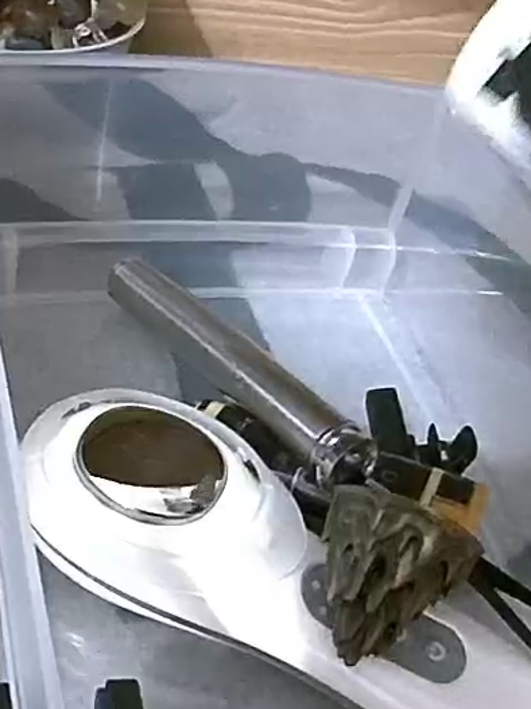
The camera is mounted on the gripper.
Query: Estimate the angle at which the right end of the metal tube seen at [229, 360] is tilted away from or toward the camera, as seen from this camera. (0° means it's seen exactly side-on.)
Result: 44 degrees toward
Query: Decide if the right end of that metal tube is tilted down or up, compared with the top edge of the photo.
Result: down
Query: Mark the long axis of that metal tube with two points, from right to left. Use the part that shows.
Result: [341, 457] and [114, 267]
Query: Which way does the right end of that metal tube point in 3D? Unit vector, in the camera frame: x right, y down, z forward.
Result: x=0.59, y=0.47, z=-0.66
